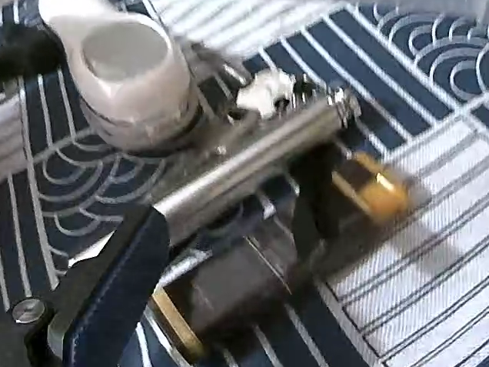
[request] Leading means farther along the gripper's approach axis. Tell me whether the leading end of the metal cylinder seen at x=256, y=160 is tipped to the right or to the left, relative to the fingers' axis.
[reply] right
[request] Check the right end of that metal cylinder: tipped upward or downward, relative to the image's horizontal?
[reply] up
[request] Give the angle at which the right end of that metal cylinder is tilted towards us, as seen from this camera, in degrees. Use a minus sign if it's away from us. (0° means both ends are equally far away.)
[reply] -12
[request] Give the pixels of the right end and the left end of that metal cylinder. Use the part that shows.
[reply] x=354, y=94 and x=159, y=225
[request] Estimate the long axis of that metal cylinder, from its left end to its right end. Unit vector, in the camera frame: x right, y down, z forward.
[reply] x=0.82, y=-0.56, z=0.15
